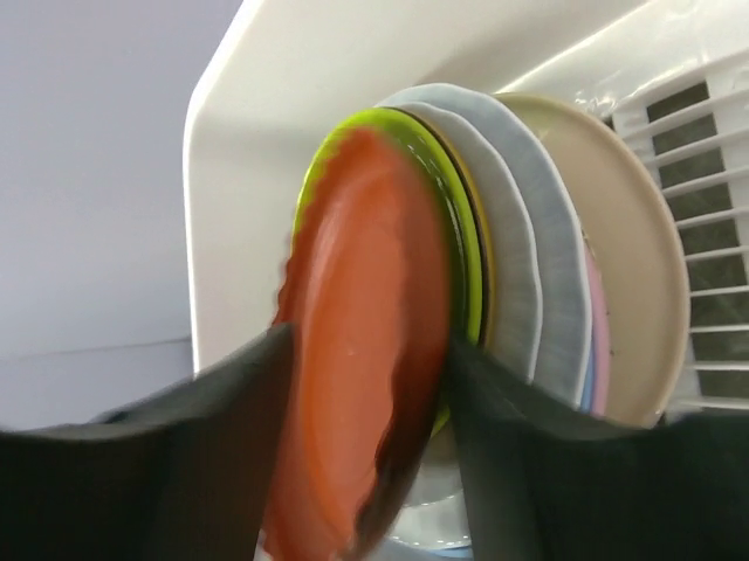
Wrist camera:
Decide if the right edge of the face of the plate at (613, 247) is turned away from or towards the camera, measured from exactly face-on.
towards the camera
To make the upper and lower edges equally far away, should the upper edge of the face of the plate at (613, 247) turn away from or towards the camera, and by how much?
turn it 2° away from the camera
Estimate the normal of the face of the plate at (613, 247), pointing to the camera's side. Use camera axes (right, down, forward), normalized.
x=-0.71, y=0.09, z=-0.70
